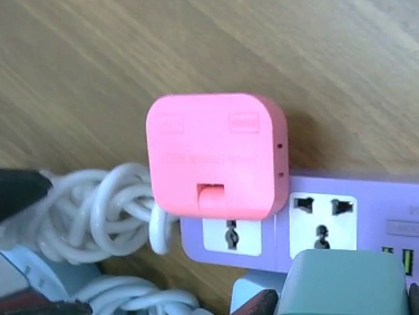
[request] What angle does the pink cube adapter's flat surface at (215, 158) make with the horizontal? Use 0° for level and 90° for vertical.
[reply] 3°
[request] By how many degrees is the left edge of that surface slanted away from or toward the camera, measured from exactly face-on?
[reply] 33° away from the camera
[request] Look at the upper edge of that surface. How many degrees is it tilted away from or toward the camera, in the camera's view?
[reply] 5° toward the camera
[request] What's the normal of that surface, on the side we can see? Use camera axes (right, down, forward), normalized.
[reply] [-0.55, 0.08, -0.83]
